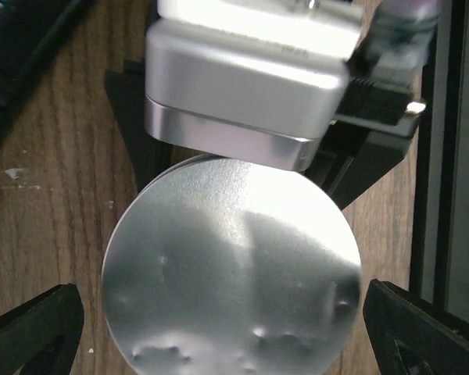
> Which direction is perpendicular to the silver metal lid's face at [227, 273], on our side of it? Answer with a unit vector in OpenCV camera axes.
x=0.04, y=0.09, z=-1.00
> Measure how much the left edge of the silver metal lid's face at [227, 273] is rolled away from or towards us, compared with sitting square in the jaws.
0°
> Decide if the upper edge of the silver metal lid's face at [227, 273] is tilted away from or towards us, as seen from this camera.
Towards
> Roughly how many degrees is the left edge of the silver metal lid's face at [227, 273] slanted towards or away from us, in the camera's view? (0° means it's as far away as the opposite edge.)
1° towards
